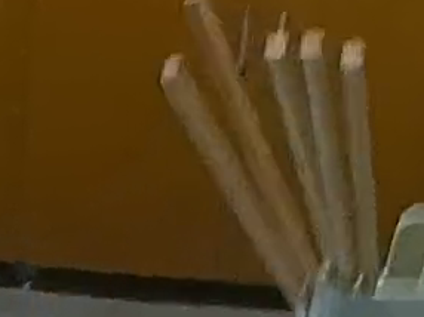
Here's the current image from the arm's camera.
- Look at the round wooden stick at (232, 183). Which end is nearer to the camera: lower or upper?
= the upper end
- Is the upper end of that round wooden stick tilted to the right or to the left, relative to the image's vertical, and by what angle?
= to the left by 29 deg
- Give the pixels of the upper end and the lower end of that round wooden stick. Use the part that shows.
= (163, 59) and (301, 305)
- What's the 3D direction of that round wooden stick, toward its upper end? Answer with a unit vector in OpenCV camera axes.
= x=-0.35, y=-0.62, z=-0.70
